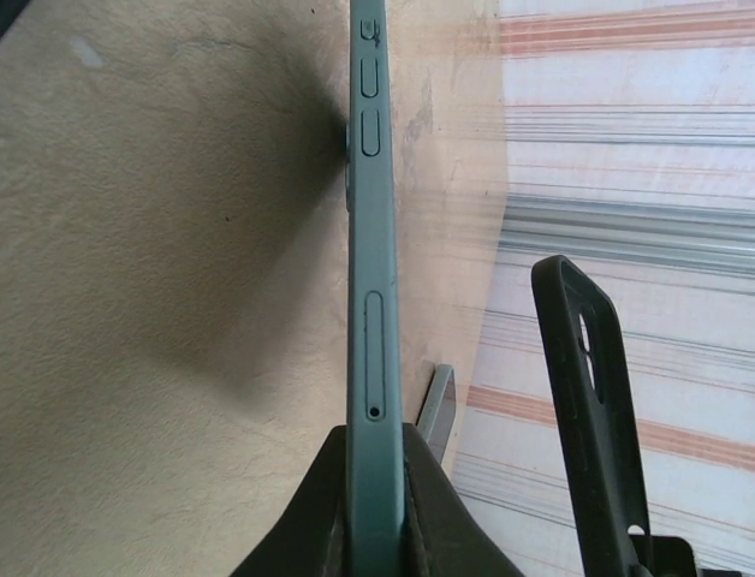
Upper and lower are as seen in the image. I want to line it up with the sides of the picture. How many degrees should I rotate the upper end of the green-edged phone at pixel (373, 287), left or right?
turn it 1 degree right
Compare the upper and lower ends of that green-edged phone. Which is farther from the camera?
upper
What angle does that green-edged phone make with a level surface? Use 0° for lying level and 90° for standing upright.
16 degrees
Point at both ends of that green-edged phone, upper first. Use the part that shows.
(367, 0) and (378, 576)
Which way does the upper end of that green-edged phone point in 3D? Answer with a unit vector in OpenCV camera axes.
(-0.02, -0.94, 0.35)
